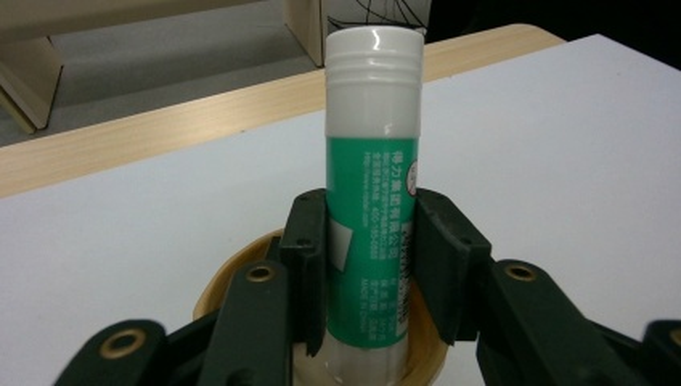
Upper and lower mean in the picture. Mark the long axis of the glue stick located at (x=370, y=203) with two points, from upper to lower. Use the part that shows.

(x=377, y=26) and (x=363, y=385)

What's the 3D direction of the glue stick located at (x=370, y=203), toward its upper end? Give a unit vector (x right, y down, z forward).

(0.02, -0.99, -0.17)

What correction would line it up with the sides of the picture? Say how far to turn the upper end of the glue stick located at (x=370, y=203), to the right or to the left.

Turn it to the left by 2°

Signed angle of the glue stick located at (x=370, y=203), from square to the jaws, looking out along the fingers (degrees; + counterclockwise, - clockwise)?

-1

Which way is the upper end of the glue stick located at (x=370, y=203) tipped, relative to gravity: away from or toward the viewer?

Away from the viewer

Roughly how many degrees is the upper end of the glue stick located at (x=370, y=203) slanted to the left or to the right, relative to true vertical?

To the left by 3°

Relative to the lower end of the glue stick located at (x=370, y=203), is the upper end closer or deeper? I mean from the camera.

Closer

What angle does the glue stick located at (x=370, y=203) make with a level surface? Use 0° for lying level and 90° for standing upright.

51°

